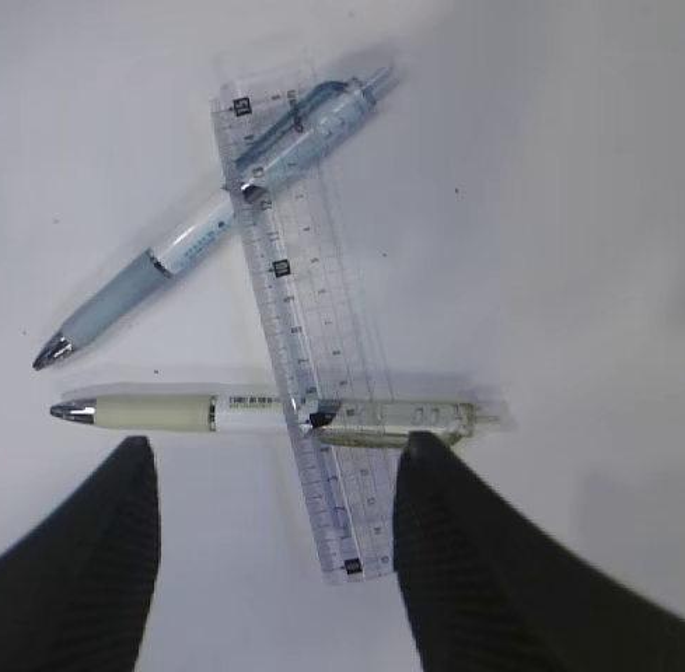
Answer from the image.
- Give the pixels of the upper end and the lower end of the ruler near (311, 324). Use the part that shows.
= (256, 76) and (368, 579)
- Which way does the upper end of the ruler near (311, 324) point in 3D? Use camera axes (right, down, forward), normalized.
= (-0.20, -0.96, -0.20)
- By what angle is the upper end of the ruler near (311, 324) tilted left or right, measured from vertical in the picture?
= left by 13°
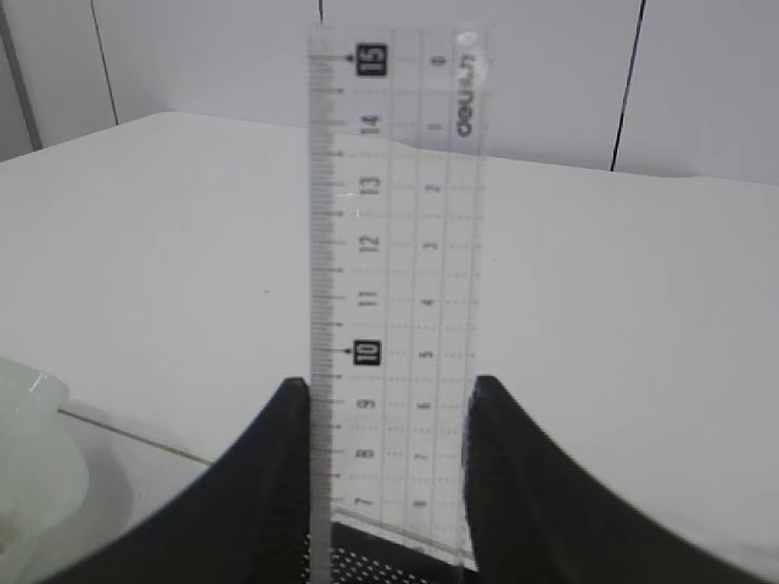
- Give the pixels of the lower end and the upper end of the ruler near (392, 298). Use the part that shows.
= (396, 582) and (389, 27)
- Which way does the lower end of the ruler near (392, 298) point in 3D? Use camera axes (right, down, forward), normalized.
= (0.01, 0.96, 0.28)
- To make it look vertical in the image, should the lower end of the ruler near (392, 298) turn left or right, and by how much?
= turn it left by 1°
